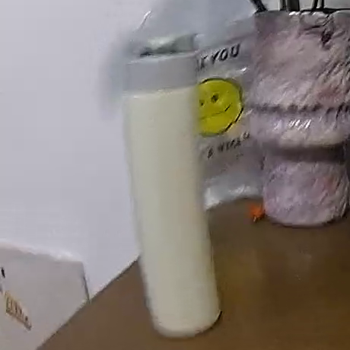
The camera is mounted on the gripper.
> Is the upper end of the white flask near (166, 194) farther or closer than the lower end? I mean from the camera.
closer
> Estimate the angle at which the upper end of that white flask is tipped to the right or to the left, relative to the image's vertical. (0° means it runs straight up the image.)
7° to the left
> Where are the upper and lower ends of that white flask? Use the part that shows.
(158, 50) and (192, 335)
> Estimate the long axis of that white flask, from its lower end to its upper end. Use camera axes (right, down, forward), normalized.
[-0.12, -0.95, -0.27]
